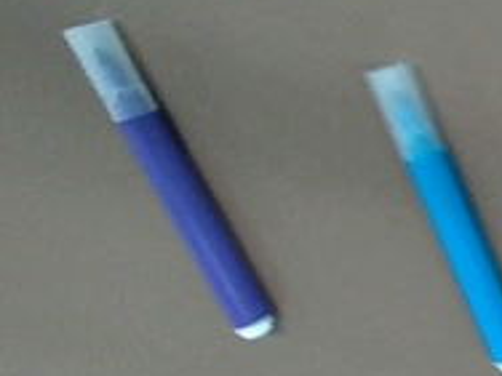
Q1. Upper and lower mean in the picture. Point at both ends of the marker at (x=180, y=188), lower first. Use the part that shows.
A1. (x=265, y=335) and (x=85, y=24)

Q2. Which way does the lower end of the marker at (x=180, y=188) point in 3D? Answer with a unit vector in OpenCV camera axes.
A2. x=0.41, y=0.90, z=0.13

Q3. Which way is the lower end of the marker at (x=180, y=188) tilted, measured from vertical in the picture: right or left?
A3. right

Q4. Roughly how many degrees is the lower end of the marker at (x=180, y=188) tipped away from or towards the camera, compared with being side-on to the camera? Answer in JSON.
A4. {"direction": "away", "degrees": 6}

